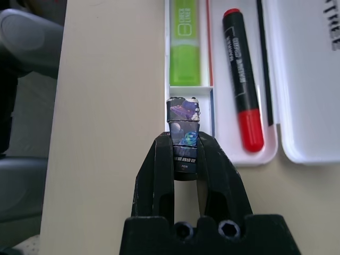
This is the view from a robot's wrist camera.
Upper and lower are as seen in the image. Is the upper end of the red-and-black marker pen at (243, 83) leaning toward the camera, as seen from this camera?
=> no
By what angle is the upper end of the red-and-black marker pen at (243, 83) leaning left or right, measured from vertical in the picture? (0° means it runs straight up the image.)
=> 9 degrees left
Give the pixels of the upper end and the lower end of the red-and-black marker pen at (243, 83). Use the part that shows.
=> (231, 9) and (254, 152)
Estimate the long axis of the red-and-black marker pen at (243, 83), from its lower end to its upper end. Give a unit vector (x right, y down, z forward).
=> [-0.09, -0.98, 0.16]
